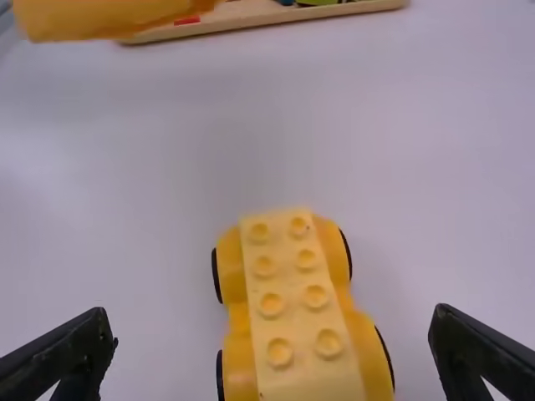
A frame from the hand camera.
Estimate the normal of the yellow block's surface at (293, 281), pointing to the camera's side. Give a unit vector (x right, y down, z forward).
[-0.03, -0.69, -0.72]
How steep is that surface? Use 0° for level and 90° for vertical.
2 degrees
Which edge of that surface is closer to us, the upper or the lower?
The lower edge
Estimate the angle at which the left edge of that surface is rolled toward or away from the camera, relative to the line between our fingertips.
Away from the camera by 1 degree
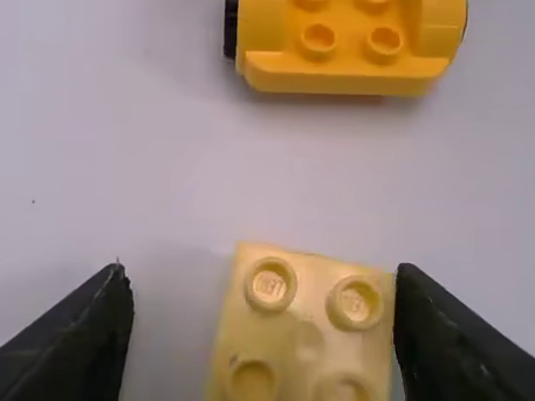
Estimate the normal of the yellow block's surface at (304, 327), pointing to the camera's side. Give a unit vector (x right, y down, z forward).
[0.05, -0.27, -0.96]
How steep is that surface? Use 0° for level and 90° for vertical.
3 degrees
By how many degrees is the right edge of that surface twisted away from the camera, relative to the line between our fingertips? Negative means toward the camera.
2
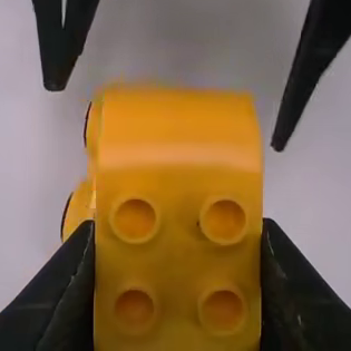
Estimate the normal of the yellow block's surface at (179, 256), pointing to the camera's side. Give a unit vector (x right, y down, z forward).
[0.02, 0.09, -1.00]
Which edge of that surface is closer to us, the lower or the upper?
The upper edge
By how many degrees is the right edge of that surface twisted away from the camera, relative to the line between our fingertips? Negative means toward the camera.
0
